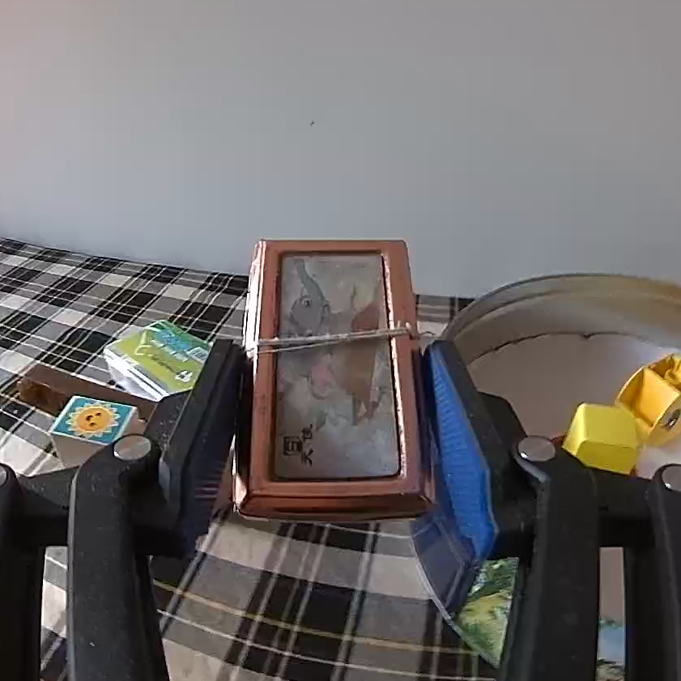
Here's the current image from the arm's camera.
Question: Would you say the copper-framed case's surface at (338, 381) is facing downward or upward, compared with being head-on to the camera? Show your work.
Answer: Normal (right, down, forward): [0.00, -0.46, -0.89]
Result: upward

